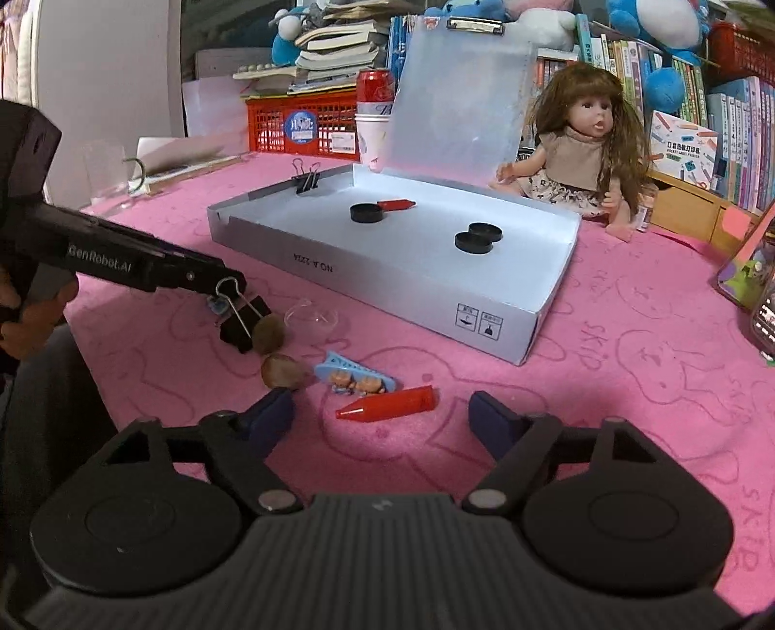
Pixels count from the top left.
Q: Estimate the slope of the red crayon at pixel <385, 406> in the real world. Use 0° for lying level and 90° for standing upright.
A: 3°
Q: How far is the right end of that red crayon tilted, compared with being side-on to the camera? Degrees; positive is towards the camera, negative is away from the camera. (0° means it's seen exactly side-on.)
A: -7
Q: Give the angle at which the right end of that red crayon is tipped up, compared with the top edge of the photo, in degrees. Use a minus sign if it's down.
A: 11
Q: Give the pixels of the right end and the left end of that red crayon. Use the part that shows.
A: <435, 396> and <336, 415>
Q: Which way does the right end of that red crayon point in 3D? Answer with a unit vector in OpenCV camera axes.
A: x=0.97, y=-0.15, z=0.17
